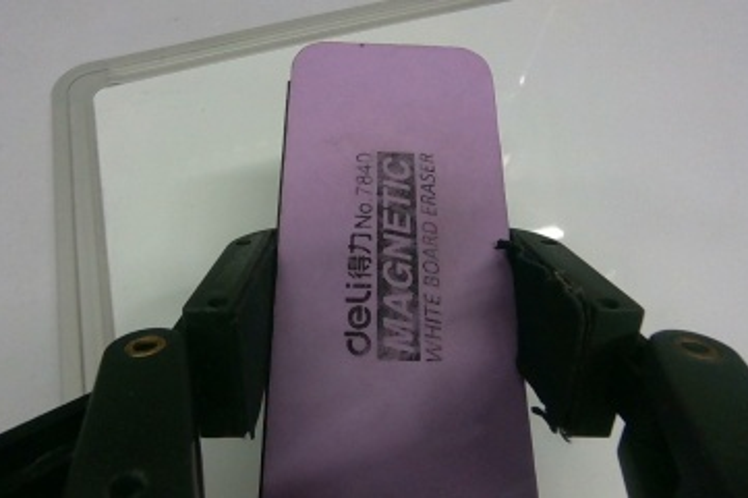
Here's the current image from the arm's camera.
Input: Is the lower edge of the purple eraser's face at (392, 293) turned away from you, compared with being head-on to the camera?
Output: No.
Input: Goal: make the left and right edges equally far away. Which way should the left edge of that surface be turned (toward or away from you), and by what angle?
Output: Turn it away from me by 7°.
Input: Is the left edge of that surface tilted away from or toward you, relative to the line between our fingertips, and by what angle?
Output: Toward by 1°.
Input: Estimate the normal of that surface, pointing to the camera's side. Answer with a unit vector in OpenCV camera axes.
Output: [0.08, -0.35, -0.93]
